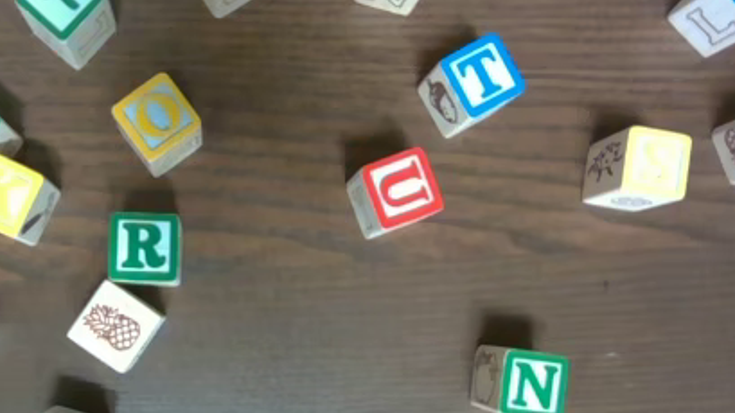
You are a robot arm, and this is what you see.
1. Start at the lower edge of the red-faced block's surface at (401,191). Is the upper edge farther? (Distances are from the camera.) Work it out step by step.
Normal (right, down, forward): (0.25, -0.18, -0.95)
Result: yes
